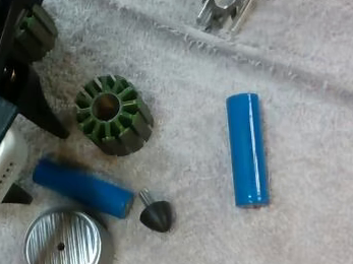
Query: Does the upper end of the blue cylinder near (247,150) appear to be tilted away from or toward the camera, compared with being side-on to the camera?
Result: away
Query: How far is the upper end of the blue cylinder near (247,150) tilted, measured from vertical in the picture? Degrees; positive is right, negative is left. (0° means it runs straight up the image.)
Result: -6
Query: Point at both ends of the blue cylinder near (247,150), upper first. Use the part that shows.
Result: (241,93) and (253,207)
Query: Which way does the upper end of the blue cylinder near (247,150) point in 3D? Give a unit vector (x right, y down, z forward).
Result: x=-0.08, y=-0.96, z=0.27
